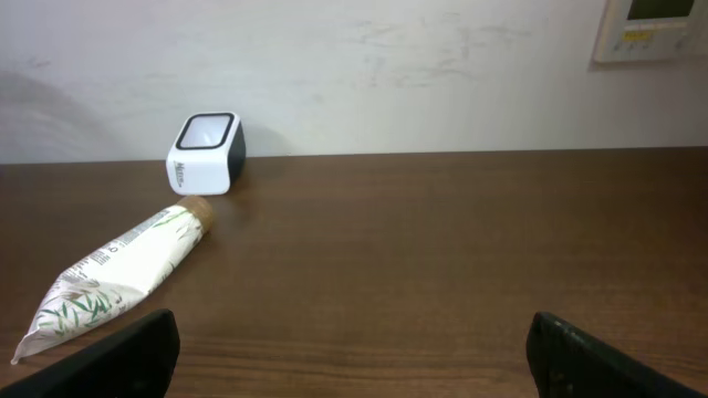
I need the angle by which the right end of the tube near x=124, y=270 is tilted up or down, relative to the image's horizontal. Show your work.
Ends: right x=208, y=203; left x=8, y=360
Result: Up by 38°.
